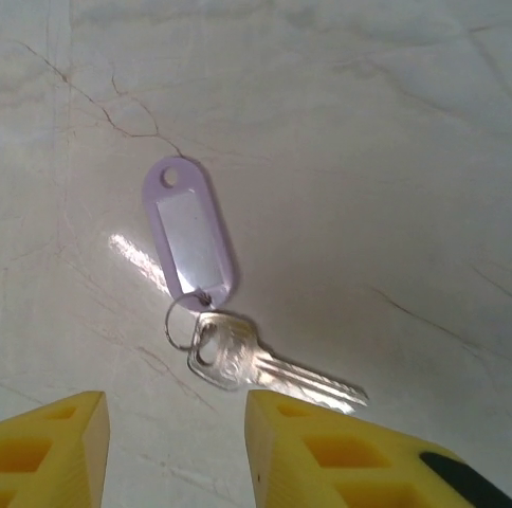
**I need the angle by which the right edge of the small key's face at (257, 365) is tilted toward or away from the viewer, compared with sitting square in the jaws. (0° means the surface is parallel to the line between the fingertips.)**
23 degrees toward the viewer

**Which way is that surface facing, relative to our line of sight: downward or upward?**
downward

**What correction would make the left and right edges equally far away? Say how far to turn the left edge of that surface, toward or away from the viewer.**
turn it 13 degrees toward the viewer

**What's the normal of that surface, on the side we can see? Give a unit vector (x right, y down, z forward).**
[-0.20, 0.14, -0.97]

